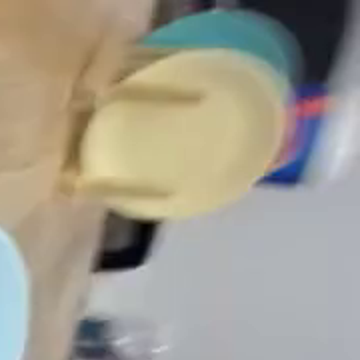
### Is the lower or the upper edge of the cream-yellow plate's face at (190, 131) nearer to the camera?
Upper.

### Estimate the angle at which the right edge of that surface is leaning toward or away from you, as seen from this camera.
6 degrees away.

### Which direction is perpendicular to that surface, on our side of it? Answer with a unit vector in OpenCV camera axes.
x=0.08, y=0.44, z=-0.89

